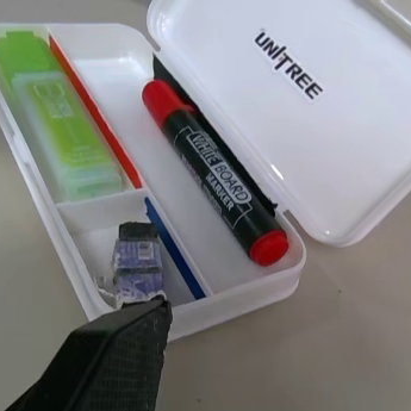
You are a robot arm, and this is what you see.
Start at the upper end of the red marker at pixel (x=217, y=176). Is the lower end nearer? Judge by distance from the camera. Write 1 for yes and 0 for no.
1
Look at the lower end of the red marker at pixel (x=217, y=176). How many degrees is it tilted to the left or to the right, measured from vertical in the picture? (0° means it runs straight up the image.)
36 deg right
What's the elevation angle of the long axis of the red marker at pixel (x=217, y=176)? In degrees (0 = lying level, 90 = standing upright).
1 deg
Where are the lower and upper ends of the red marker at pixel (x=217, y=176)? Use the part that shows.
(x=279, y=260) and (x=149, y=83)
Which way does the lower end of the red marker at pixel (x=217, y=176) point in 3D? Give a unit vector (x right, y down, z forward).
[0.43, 0.64, -0.63]
